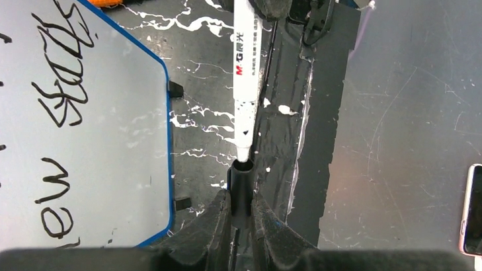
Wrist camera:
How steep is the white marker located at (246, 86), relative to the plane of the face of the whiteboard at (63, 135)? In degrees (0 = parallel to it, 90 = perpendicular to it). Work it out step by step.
Ends: lower (243, 162); upper (249, 0)
Axis, upper to lower (right, down, forward): (-0.03, 0.90, 0.44)
Other normal: (0.99, -0.03, -0.15)
Result: 7 degrees
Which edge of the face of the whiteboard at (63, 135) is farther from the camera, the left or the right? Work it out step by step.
Normal (right, down, forward): (0.99, -0.03, -0.15)
Result: right
